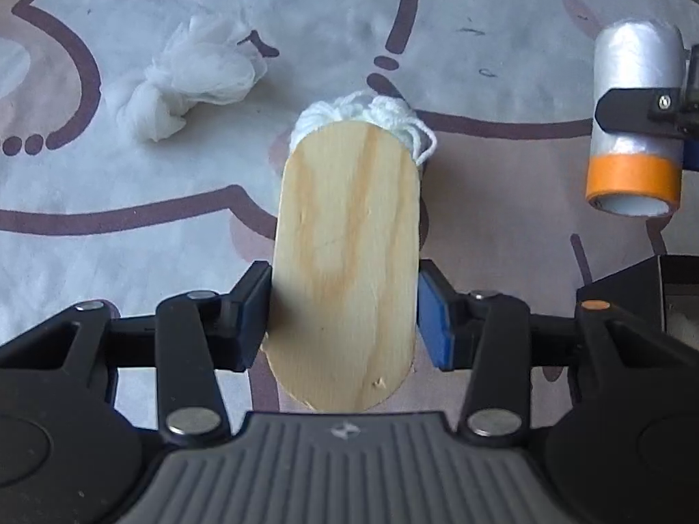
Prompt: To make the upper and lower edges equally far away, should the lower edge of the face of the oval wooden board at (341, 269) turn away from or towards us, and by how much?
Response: Turn it 6° away from us.

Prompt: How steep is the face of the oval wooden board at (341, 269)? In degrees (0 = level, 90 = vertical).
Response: 9°.

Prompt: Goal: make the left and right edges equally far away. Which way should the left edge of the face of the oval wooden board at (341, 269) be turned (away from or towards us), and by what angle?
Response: Turn it 2° away from us.

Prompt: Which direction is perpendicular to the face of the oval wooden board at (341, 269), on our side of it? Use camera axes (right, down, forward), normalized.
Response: x=0.05, y=-0.13, z=-0.99

